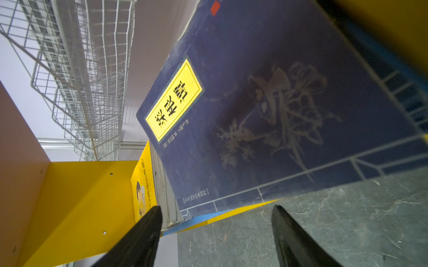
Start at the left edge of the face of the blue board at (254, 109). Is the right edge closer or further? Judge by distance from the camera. Closer.
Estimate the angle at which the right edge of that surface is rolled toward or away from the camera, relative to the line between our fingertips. Toward by 42 degrees.
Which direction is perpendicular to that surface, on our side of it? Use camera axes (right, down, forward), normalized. [-0.68, 0.17, -0.72]
